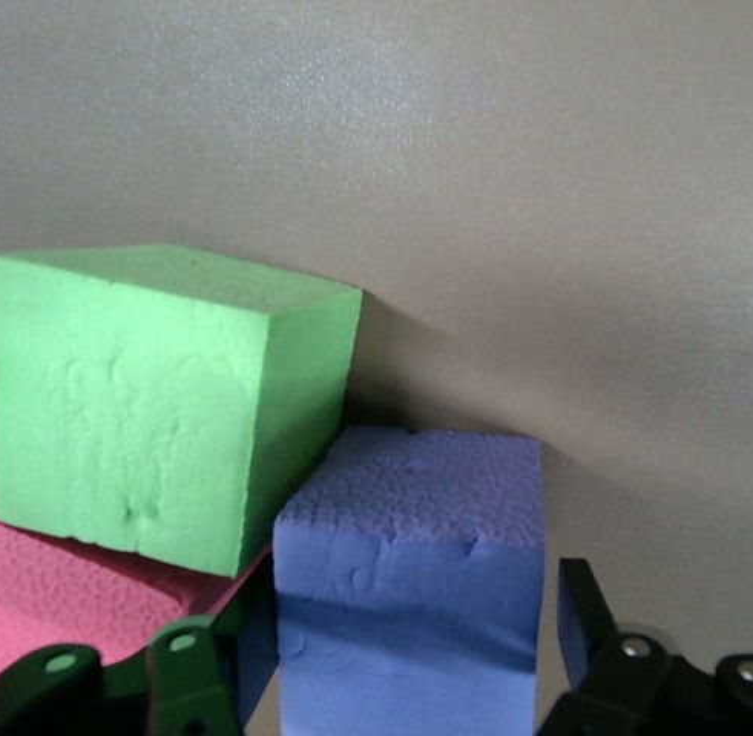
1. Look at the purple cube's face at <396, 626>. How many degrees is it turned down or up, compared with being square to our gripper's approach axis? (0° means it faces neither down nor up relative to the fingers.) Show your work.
Normal (right, down, forward): (-0.24, 0.23, -0.94)
Fingers: (0.15, -0.08, 0.99)
Result: 9 degrees down.
